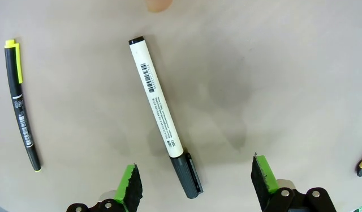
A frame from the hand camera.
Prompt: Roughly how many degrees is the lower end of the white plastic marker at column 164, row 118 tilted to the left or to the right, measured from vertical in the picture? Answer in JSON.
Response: {"direction": "right", "degrees": 21}

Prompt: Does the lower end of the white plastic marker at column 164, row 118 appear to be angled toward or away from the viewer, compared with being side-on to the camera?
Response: Away.

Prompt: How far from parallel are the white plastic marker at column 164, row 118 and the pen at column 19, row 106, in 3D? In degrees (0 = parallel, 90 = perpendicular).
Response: 24 degrees.

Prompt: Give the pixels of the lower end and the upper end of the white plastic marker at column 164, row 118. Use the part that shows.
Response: column 195, row 197 and column 135, row 38

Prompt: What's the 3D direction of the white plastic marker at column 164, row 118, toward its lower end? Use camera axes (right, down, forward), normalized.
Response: (0.29, 0.88, 0.38)

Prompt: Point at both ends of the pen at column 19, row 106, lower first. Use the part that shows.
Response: column 38, row 171 and column 10, row 39

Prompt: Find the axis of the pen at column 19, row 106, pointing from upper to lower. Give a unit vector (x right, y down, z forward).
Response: (-0.13, 0.89, 0.43)

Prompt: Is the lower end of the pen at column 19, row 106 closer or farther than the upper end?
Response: Farther.

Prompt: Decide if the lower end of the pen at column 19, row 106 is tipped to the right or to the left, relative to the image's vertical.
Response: Right.

